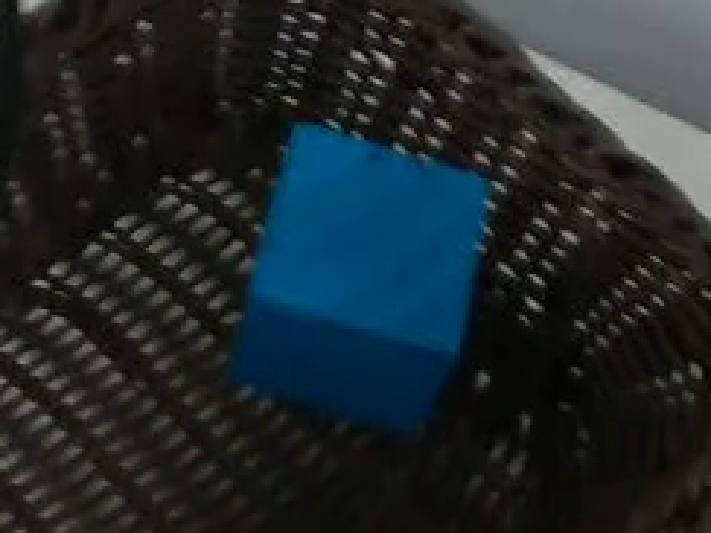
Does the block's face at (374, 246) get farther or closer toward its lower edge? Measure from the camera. closer
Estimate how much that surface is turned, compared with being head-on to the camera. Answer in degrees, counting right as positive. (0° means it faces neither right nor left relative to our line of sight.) 6
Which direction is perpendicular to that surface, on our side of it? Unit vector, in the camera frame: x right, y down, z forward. x=0.07, y=-0.49, z=-0.87
